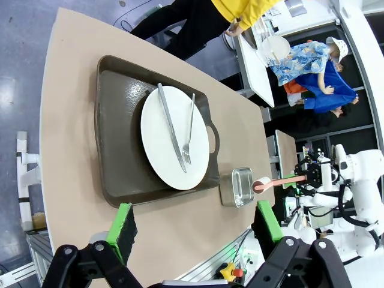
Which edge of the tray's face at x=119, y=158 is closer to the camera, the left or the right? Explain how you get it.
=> Normal (right, down, forward): [0.76, -0.16, -0.63]
Result: left
